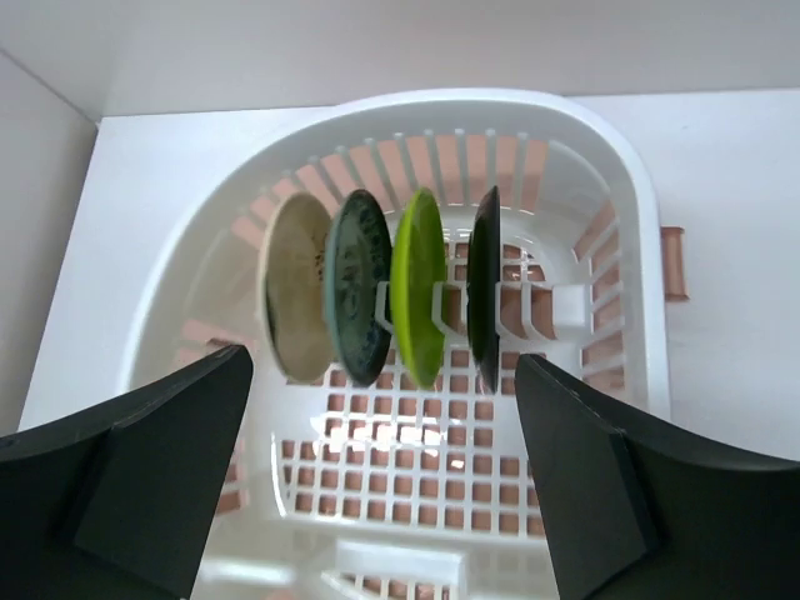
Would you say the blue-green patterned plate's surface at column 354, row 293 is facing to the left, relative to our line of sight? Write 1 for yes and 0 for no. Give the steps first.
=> Normal (right, down, forward): [0.97, -0.01, -0.23]
Result: 0
